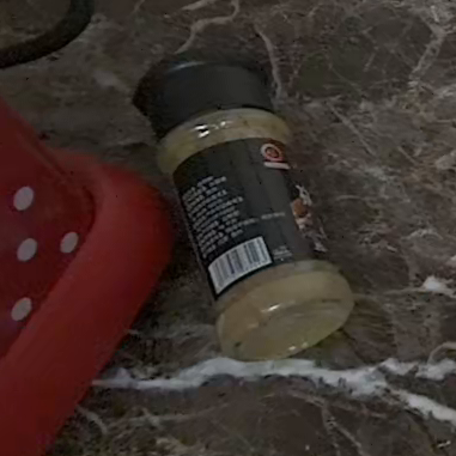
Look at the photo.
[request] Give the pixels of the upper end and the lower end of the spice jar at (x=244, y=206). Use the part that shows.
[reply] (x=188, y=54) and (x=297, y=352)
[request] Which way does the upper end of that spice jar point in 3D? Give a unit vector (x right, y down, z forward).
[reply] (-0.28, -0.83, 0.48)
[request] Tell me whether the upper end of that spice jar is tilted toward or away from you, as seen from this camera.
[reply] Away.
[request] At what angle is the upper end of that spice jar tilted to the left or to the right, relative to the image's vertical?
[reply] Left by 20 degrees.
